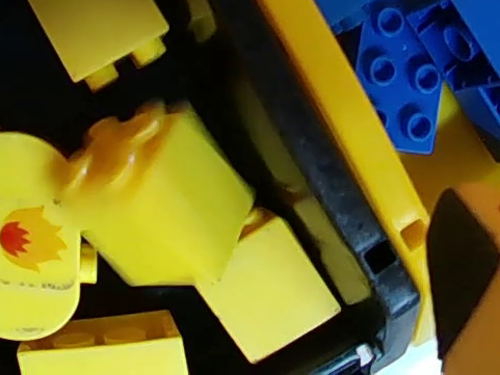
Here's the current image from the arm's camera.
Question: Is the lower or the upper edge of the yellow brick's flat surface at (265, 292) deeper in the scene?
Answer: lower

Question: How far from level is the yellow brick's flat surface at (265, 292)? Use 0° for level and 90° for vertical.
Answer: 6 degrees

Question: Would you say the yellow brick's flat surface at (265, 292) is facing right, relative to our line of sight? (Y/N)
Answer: Y

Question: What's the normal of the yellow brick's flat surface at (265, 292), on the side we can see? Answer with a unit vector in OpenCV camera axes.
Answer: [0.13, 0.18, -0.98]

